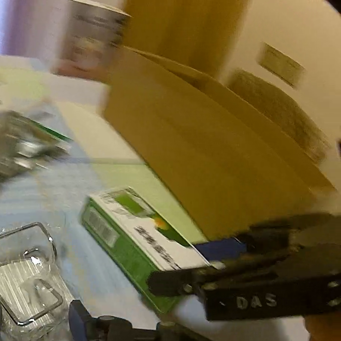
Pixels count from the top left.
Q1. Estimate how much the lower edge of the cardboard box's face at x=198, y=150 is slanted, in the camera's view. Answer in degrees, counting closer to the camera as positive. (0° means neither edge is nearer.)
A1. 0

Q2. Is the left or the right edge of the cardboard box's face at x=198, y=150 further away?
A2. left

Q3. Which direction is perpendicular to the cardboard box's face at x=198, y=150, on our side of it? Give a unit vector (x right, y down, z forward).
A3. [-0.69, 0.05, -0.72]

